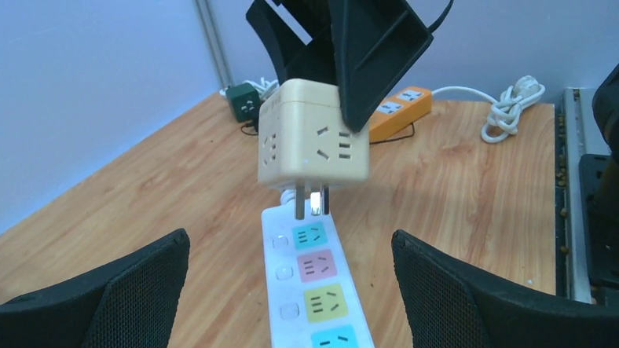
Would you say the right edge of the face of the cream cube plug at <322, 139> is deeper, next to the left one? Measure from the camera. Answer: yes
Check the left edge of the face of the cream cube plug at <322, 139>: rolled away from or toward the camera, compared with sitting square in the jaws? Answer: toward
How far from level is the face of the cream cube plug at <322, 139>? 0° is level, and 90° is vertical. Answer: 54°
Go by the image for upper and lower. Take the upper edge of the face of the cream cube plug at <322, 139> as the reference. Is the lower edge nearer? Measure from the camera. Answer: yes
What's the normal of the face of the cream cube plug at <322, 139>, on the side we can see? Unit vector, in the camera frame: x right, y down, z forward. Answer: [0.35, -0.15, -0.93]
